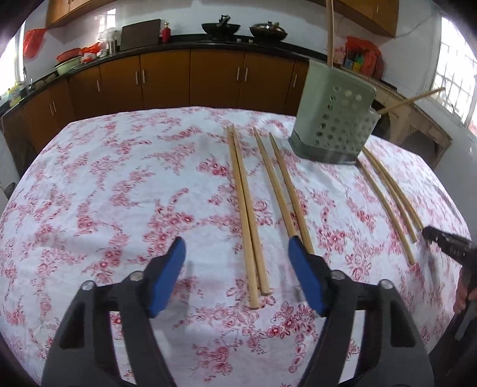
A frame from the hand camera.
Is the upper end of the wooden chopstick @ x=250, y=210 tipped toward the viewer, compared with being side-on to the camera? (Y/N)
N

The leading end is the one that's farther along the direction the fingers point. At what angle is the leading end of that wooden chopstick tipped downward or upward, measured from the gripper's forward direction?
Up by 33°

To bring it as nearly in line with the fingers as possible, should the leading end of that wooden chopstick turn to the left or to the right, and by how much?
Turn it right by 7°

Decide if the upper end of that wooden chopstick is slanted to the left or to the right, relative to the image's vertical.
Left

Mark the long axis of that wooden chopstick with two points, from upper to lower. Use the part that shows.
x=233, y=125 and x=265, y=294

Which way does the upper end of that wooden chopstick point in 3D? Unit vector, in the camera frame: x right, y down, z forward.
(-0.11, -0.74, 0.66)

